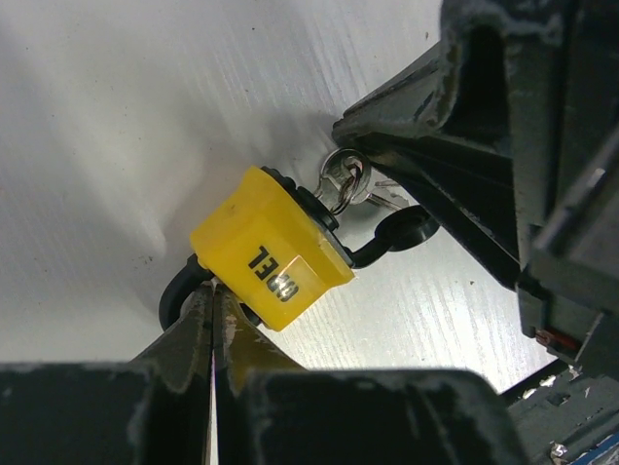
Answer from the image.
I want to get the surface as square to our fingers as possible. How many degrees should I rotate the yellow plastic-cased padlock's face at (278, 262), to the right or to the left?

Turn it 6° left

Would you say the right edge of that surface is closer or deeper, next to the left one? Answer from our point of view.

Deeper

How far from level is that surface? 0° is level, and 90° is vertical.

9°

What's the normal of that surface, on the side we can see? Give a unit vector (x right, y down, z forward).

[0.28, 0.19, -0.94]

